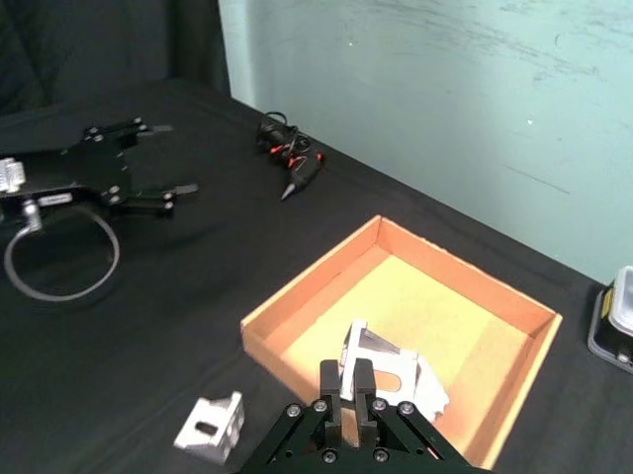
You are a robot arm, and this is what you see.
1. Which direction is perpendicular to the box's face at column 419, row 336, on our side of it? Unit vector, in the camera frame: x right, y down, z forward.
x=0.08, y=-0.75, z=-0.66
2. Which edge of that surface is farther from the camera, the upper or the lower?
upper
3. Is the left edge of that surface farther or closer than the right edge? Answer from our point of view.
closer
